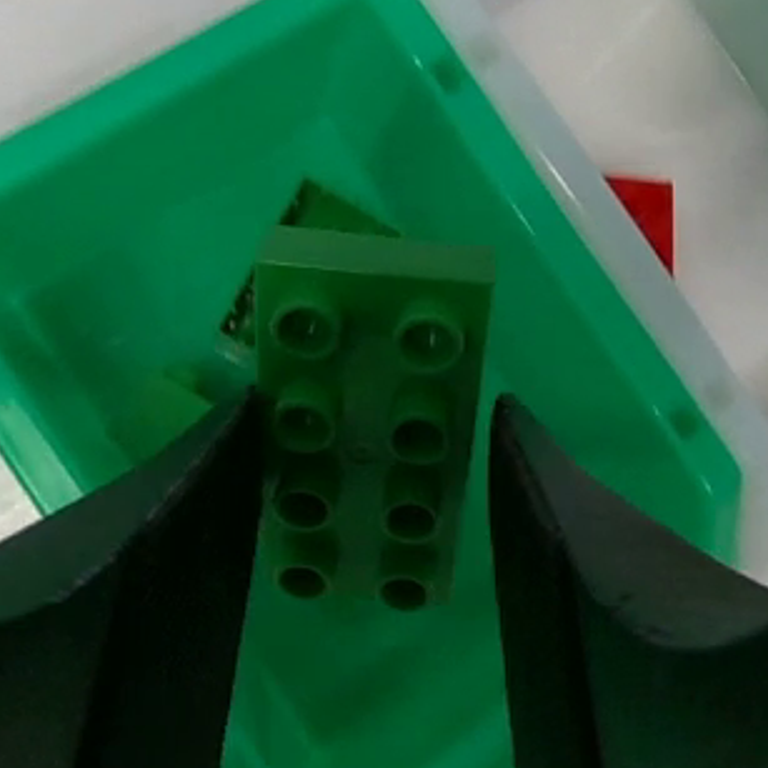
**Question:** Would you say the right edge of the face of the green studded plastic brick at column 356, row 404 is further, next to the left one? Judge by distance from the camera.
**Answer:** No.

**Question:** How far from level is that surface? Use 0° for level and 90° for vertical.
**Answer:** 43°.

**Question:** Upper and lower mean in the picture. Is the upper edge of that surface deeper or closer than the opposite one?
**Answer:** Closer.

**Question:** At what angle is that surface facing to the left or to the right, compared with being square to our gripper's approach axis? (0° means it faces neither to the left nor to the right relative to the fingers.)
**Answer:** 6° left.

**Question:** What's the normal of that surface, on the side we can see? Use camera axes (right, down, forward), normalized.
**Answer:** (-0.13, 0.58, -0.80)

